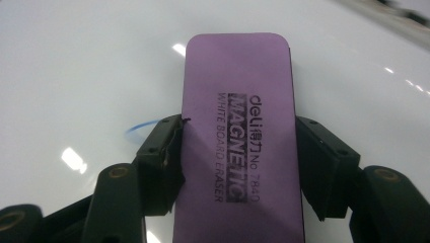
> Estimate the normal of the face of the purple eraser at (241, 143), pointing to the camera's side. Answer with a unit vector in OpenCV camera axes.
(-0.07, -0.22, -0.97)
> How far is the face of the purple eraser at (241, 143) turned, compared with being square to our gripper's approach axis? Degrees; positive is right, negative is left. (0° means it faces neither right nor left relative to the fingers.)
-5
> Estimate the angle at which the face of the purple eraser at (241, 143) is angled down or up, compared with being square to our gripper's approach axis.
30° up
